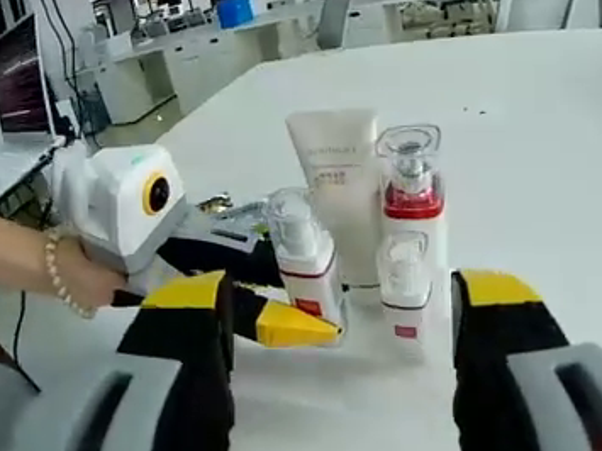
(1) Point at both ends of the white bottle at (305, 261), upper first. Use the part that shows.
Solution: (280, 190) and (333, 331)
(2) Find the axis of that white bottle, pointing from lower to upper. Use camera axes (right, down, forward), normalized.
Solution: x=-0.27, y=-0.81, z=-0.52
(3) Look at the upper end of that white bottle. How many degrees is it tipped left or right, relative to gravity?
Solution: 0 degrees
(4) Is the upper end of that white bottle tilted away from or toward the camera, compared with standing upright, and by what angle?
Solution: Away by 7 degrees
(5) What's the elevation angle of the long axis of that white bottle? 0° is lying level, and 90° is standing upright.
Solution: 83 degrees
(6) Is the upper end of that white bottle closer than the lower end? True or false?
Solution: True
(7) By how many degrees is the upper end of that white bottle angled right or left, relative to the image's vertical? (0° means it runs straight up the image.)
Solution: Left by 21 degrees
